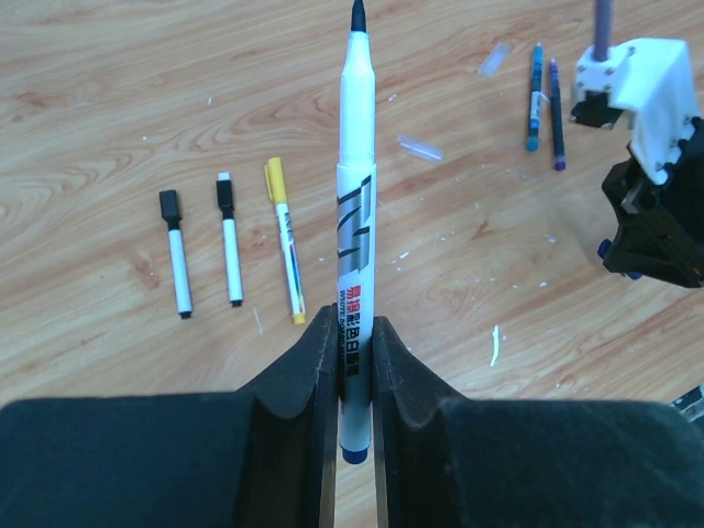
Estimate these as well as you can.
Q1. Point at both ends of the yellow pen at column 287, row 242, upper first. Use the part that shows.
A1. column 272, row 157 and column 302, row 323

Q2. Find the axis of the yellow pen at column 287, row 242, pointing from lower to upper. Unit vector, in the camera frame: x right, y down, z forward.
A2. [-0.20, -0.95, 0.22]

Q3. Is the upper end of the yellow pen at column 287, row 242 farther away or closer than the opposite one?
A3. farther away

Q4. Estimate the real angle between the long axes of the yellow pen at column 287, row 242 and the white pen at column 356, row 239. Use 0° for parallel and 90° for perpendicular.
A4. 36 deg

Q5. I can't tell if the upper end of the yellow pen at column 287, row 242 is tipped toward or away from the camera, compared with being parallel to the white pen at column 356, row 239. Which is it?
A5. away

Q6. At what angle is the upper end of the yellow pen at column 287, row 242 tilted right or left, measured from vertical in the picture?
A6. left by 10 deg

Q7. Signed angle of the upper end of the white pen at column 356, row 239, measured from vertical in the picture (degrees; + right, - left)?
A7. 0

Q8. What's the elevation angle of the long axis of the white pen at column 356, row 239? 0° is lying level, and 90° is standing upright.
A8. 34 deg

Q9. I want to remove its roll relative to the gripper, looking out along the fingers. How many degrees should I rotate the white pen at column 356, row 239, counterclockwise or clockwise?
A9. turn it clockwise by 1 deg

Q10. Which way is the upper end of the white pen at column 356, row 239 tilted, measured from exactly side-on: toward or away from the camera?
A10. toward

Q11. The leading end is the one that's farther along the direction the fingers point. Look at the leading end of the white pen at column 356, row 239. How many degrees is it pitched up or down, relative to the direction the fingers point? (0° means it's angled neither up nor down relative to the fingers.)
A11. up by 61 deg

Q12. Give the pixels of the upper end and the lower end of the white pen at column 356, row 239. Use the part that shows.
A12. column 356, row 0 and column 356, row 463

